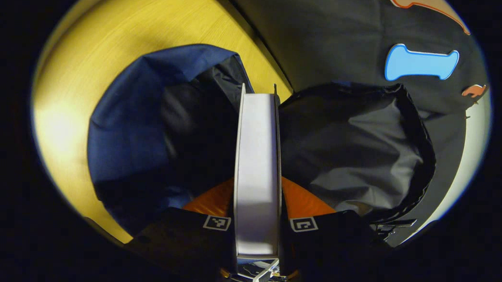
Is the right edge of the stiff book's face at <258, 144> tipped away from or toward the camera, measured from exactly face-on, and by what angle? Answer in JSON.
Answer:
{"direction": "away", "degrees": 3}
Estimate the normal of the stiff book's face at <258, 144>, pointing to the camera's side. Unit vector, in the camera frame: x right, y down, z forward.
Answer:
(0.00, -0.28, -0.96)
